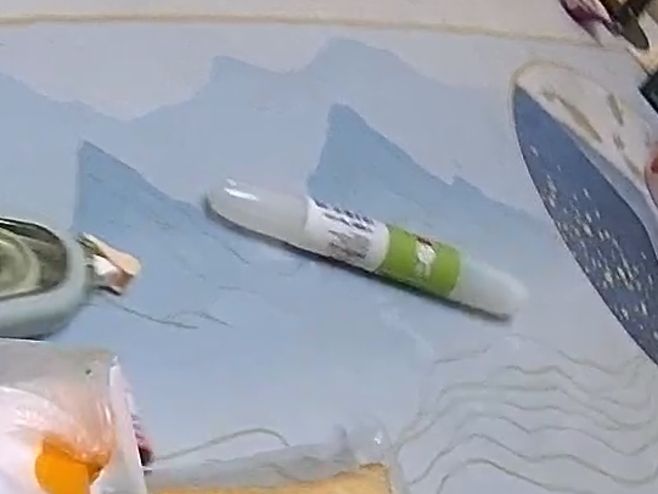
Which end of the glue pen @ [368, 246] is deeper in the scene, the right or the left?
The right end

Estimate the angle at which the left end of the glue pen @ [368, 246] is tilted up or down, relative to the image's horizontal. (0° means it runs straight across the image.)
20 degrees up

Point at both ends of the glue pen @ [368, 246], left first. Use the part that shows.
[209, 192] and [524, 304]

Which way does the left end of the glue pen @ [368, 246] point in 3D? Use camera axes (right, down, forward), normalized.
x=-0.86, y=-0.28, z=-0.43

